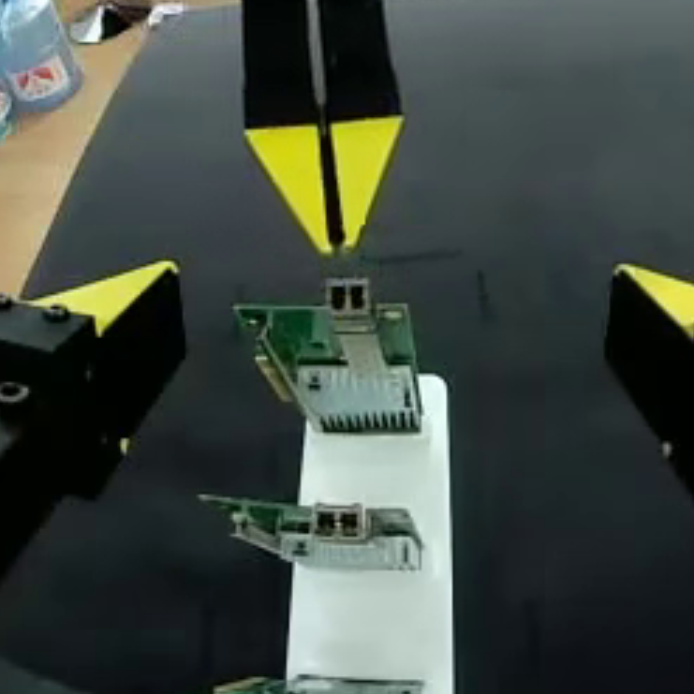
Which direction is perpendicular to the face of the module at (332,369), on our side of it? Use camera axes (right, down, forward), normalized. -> (-0.06, 0.87, -0.50)
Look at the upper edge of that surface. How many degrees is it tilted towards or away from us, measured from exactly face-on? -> 63° towards
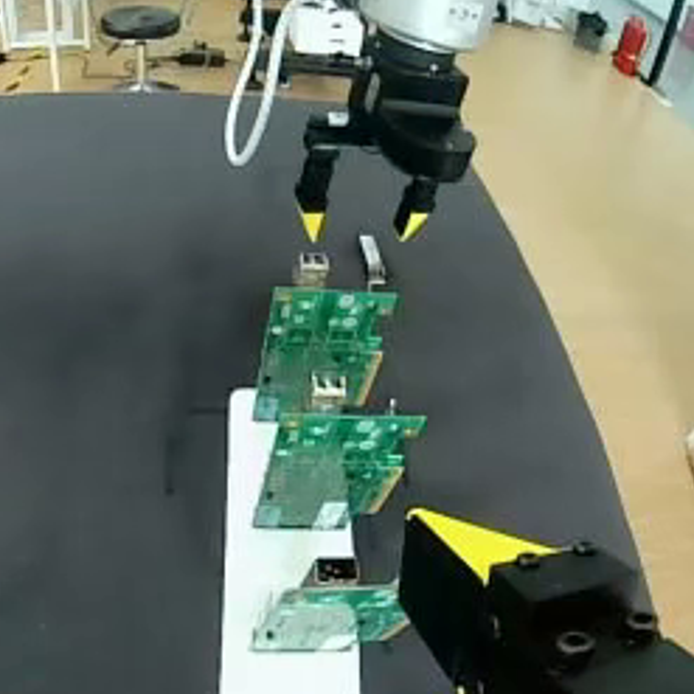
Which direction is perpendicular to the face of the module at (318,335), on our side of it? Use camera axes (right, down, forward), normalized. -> (0.10, 0.76, -0.64)
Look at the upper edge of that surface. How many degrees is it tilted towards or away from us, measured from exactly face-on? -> 49° towards
